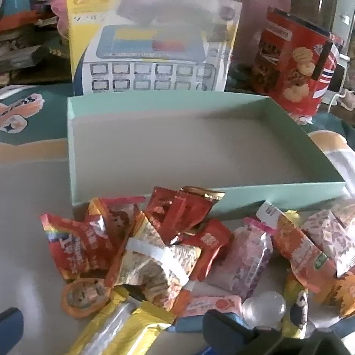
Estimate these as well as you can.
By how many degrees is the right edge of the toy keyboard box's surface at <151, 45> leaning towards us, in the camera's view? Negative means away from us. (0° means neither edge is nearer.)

-7

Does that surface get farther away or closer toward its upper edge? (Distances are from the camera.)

closer

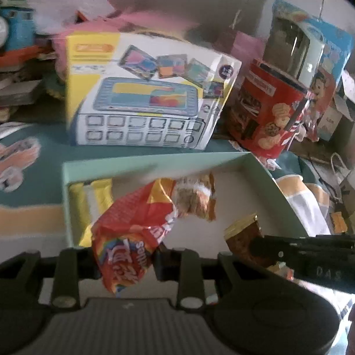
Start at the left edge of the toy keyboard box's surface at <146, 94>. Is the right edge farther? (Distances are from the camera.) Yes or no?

yes

